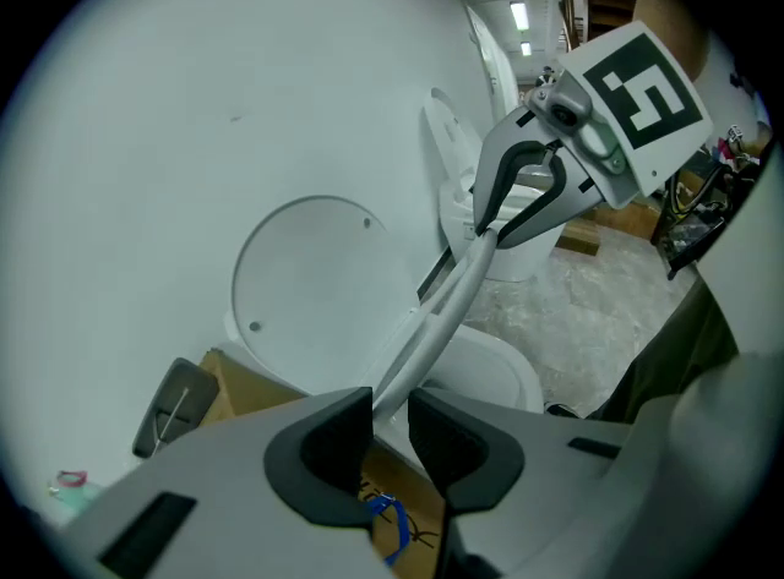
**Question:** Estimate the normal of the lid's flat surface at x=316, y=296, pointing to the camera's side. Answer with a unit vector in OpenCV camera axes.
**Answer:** x=0.72, y=0.16, z=-0.67

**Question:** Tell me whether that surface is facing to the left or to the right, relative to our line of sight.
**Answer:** right

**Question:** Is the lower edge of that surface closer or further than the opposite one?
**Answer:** further

